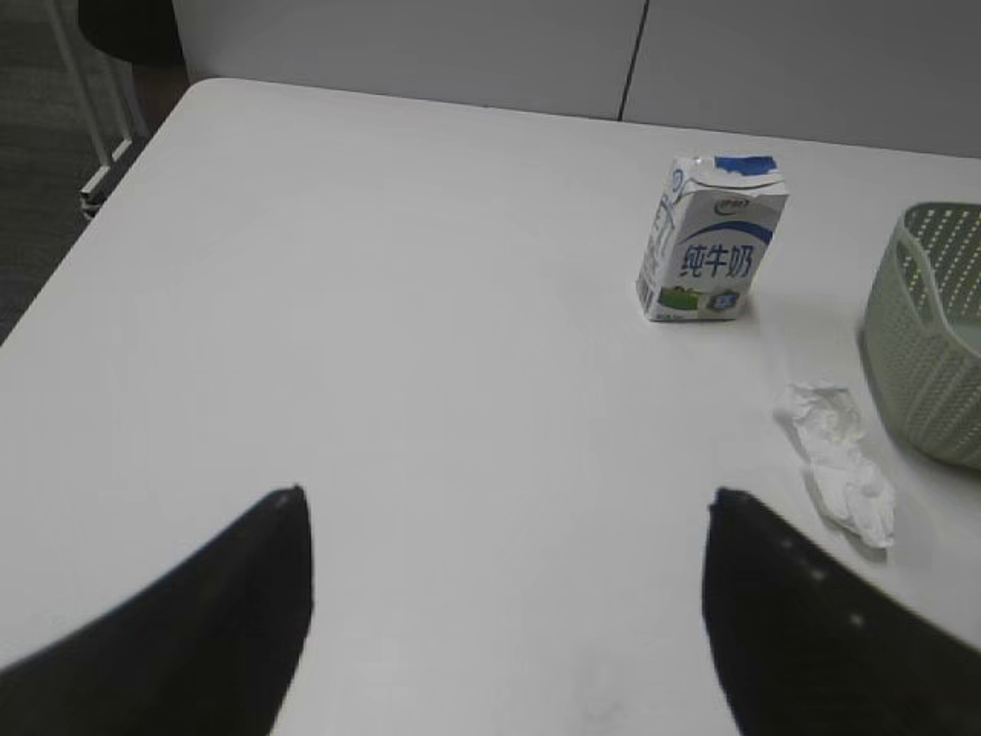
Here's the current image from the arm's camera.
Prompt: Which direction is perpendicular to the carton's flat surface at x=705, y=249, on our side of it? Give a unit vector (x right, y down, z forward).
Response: x=0.08, y=0.73, z=-0.68

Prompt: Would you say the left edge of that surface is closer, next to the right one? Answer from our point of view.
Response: Yes

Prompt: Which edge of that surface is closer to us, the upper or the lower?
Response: Upper

